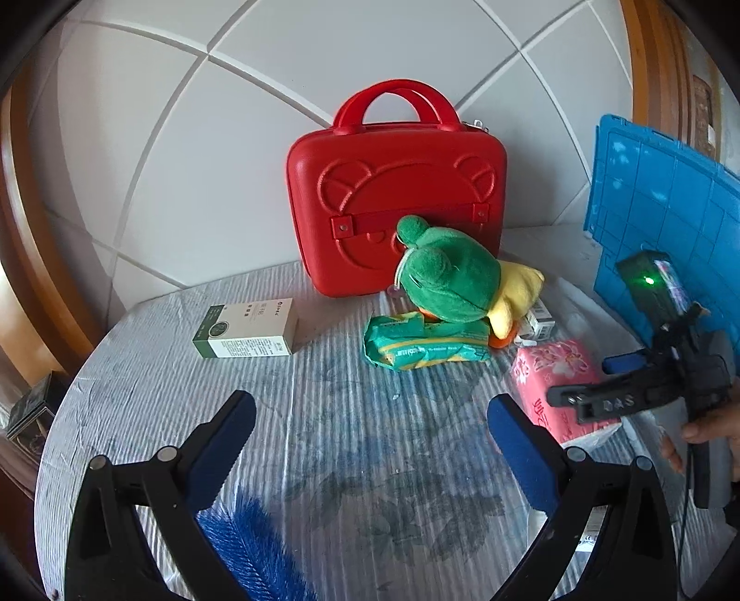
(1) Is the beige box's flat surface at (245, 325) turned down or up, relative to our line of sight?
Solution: Up
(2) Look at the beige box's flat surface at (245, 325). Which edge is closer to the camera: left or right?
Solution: The right edge
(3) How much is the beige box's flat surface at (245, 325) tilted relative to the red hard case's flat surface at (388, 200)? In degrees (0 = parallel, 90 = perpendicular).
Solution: 86°
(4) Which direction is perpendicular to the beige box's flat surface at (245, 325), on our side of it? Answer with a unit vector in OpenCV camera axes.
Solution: [-0.08, -0.77, -0.63]
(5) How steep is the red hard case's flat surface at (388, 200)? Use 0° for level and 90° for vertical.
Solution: 87°
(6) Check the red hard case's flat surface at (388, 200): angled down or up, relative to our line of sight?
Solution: Down
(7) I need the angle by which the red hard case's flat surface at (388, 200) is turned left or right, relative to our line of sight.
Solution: 13° right
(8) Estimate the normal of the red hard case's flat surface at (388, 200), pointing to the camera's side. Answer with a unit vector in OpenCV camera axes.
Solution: [0.16, 0.55, -0.82]
